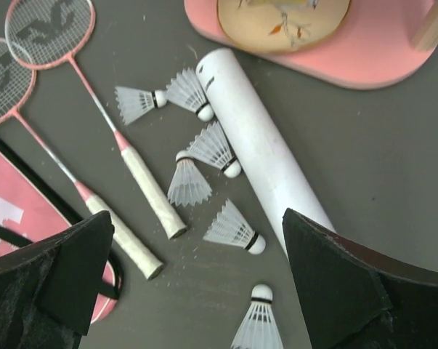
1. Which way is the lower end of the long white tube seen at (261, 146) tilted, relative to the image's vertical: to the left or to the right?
Right
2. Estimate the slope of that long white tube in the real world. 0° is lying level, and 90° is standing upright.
1°
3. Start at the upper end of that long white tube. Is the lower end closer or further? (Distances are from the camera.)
Closer
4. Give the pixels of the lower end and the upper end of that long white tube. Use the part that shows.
(315, 239) and (207, 54)
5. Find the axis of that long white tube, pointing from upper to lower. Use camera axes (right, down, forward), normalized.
(0.44, 0.85, -0.28)
